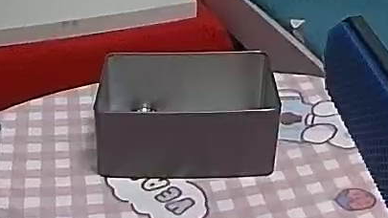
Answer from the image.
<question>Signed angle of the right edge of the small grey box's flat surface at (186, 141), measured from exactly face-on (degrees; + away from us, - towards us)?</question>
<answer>1</answer>
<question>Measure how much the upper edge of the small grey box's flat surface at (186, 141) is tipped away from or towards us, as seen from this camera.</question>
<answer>38 degrees towards.</answer>
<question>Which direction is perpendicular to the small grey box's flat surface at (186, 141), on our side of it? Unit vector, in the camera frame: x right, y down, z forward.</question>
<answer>[0.02, 0.57, -0.82]</answer>
